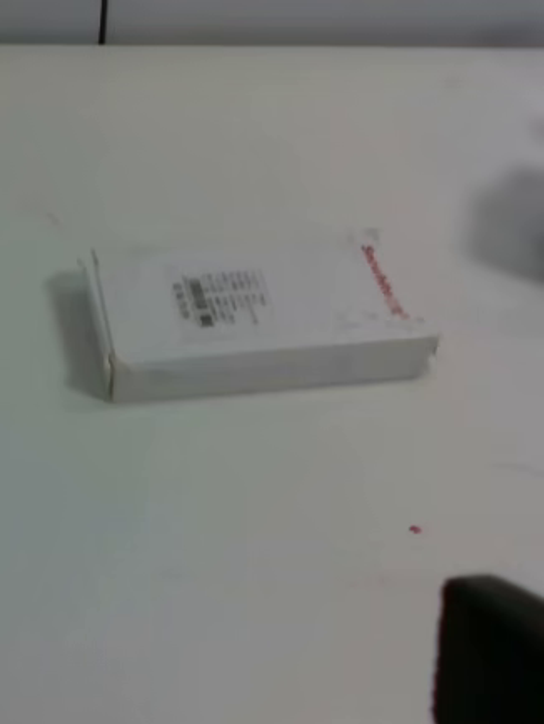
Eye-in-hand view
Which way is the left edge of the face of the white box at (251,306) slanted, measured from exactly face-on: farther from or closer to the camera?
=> closer to the camera
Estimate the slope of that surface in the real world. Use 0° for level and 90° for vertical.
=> 1 deg
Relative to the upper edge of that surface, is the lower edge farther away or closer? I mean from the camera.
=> closer
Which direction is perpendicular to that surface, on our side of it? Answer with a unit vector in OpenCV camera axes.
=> [0.22, -0.69, -0.69]
